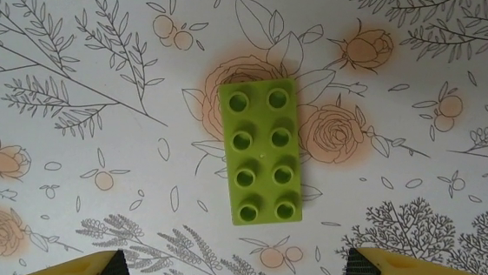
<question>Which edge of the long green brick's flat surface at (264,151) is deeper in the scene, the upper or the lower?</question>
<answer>The lower edge.</answer>
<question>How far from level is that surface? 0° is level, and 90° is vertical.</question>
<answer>2 degrees.</answer>
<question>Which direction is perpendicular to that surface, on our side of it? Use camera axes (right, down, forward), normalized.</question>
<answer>(-0.05, 0.22, -0.98)</answer>
